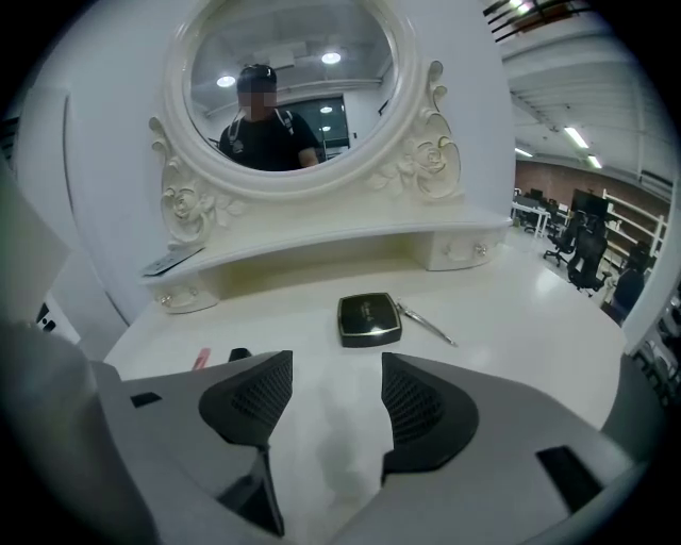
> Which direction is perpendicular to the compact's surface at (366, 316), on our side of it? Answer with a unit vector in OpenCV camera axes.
(-0.13, -0.83, -0.54)
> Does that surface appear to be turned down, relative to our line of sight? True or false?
False
